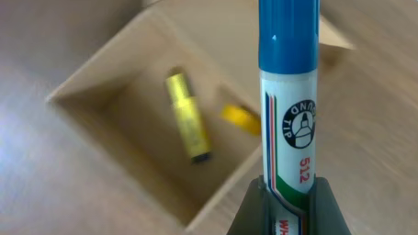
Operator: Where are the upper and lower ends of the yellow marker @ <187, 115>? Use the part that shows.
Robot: <173, 70> and <201, 161>
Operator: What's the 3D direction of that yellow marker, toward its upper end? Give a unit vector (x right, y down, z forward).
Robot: [-0.31, -0.95, 0.10]
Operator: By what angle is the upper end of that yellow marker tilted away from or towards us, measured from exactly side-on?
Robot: Away by 7 deg.
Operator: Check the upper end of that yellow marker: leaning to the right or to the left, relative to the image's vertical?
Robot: Left.
